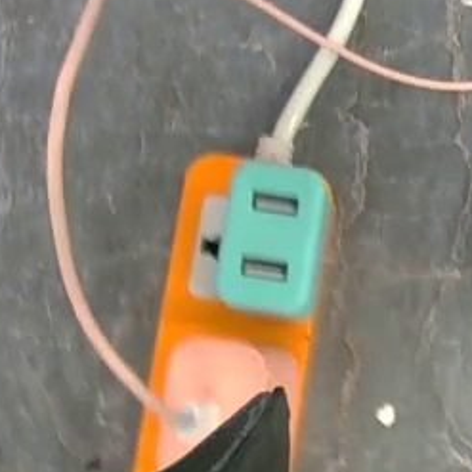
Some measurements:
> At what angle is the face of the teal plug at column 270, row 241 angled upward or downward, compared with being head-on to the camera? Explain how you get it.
Normal (right, down, forward): x=-0.26, y=-0.14, z=-0.96
Result: 8 degrees upward.
